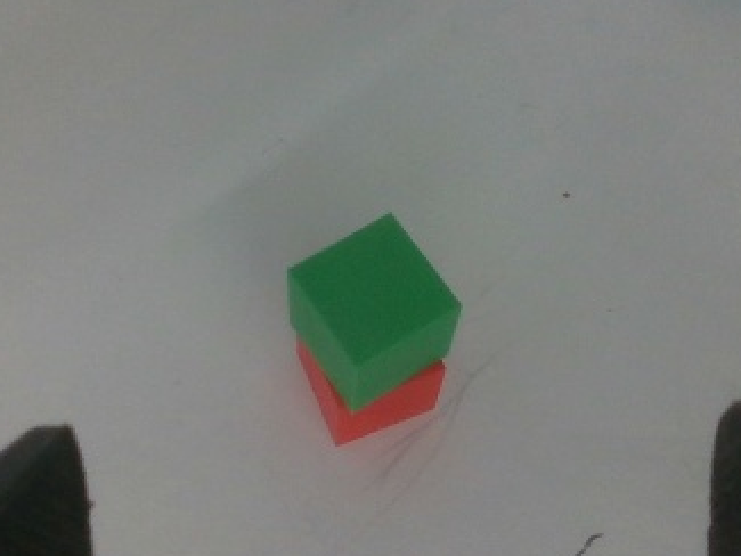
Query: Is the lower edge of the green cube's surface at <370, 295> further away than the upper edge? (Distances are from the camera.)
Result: Nope.
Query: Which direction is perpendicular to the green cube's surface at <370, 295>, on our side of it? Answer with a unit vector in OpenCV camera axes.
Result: x=0.08, y=-0.39, z=-0.92
